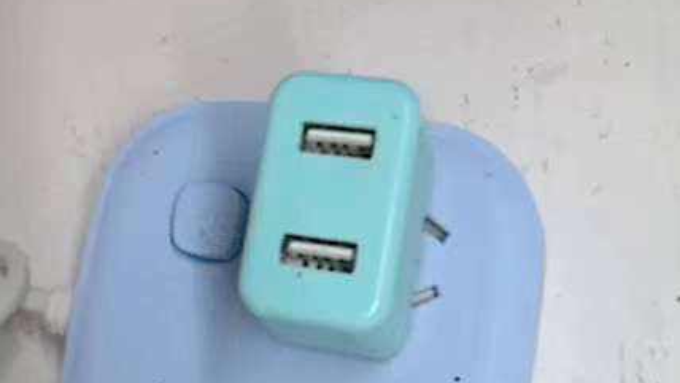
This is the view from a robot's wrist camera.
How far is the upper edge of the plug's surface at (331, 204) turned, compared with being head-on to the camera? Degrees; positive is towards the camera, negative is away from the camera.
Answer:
-12
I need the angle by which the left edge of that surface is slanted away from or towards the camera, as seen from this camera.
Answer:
8° away
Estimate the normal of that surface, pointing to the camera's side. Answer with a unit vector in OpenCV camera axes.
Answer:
(-0.13, -0.22, -0.97)
